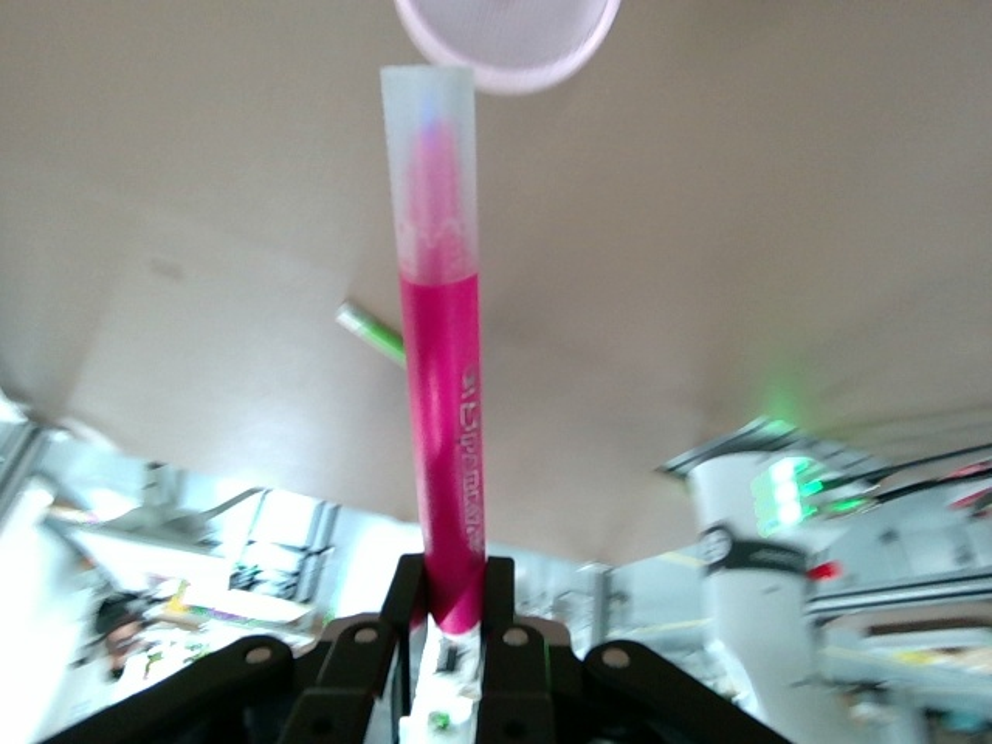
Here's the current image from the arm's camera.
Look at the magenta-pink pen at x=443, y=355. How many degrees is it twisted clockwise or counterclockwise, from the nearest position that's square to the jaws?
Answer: 0 degrees
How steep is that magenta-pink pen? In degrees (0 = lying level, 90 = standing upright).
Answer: 32 degrees
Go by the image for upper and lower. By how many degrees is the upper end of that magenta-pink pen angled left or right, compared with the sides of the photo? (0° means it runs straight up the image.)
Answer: 3 degrees left
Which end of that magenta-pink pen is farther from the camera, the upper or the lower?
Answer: the lower end
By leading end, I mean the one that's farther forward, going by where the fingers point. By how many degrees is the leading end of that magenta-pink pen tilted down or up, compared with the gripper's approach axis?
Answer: 70 degrees down
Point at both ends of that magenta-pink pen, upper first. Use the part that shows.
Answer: x=429, y=67 and x=458, y=634
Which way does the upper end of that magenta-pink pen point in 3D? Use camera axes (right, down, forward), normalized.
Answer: (-0.01, -0.89, -0.45)
